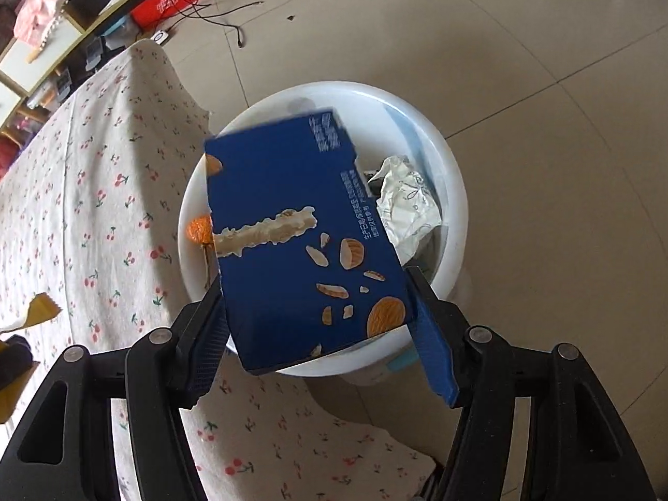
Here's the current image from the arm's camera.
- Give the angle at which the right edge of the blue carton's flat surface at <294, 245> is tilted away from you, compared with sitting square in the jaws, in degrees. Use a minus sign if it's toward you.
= 0
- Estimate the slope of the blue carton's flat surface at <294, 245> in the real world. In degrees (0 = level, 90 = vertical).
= 15 deg
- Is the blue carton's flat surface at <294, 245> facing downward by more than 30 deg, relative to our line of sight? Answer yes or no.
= no
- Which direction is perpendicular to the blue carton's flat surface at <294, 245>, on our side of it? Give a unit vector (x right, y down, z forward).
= x=0.04, y=-0.22, z=-0.97
